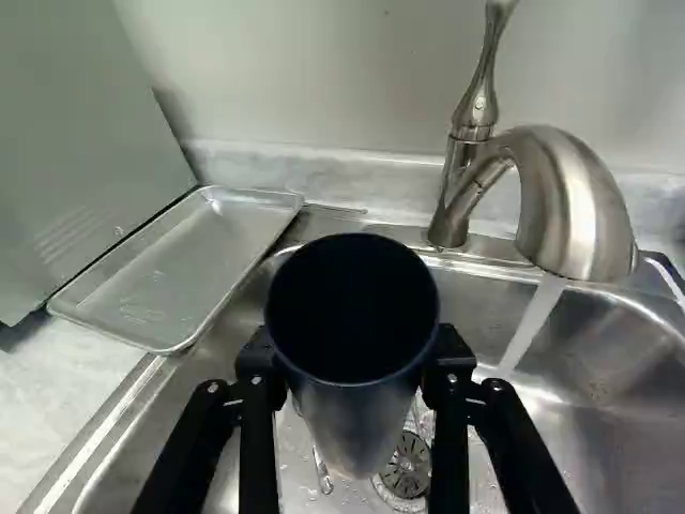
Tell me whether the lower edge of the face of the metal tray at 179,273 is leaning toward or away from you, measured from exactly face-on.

Toward

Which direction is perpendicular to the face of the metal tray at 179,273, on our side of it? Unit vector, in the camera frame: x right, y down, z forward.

x=-0.07, y=-0.73, z=-0.68

